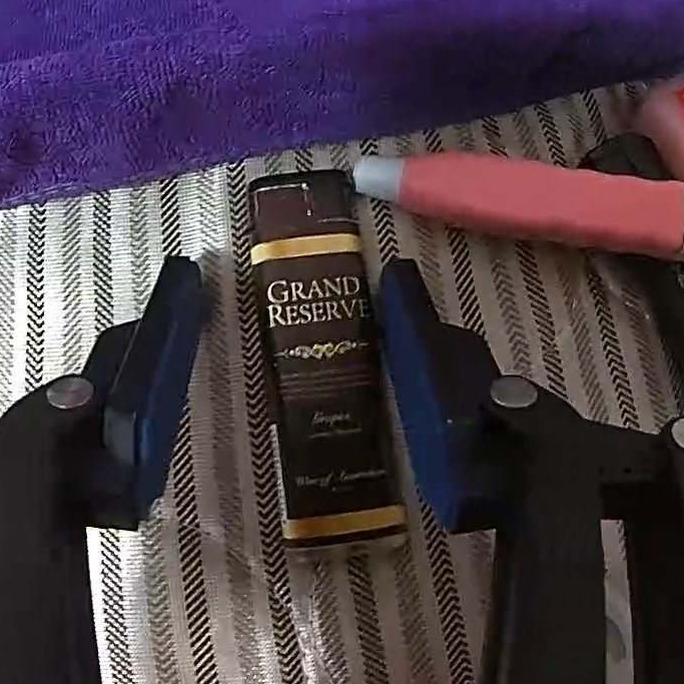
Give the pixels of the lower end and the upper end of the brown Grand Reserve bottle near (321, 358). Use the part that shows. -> (355, 542) and (287, 172)
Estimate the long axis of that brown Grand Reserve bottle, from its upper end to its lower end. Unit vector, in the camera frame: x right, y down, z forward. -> x=0.19, y=0.97, z=-0.16
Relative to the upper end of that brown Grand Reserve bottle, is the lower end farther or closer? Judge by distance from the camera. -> Closer.
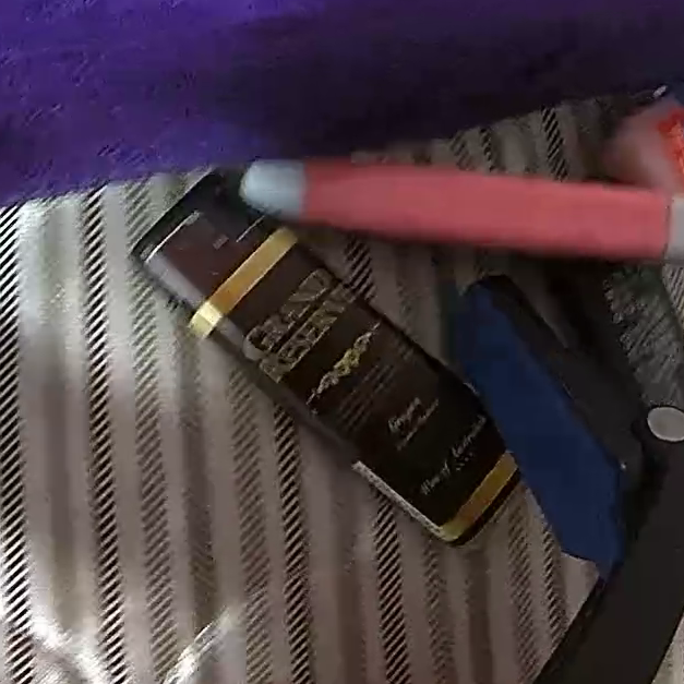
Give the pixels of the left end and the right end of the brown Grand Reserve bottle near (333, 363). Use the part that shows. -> (166, 212) and (502, 504)
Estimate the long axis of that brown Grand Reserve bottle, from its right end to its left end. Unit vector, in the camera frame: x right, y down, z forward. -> x=-0.74, y=-0.66, z=-0.09
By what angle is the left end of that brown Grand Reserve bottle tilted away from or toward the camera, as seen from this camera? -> Toward by 7 degrees.
